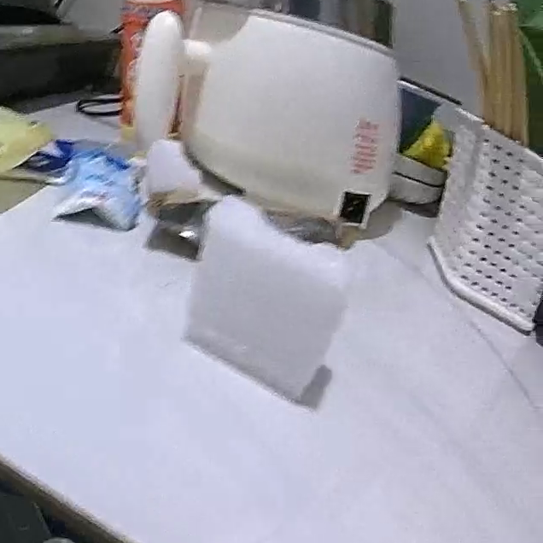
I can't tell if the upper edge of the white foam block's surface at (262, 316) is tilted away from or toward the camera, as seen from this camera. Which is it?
Toward
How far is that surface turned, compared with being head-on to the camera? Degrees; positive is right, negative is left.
-19
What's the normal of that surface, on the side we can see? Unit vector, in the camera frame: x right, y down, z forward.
[-0.27, 0.37, -0.89]
